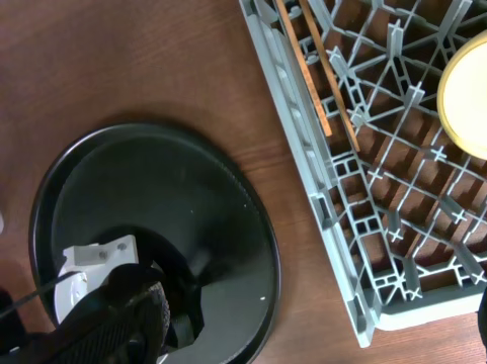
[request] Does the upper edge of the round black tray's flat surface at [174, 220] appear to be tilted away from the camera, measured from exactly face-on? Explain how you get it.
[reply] Normal (right, down, forward): x=-0.41, y=0.12, z=-0.90
Result: No.
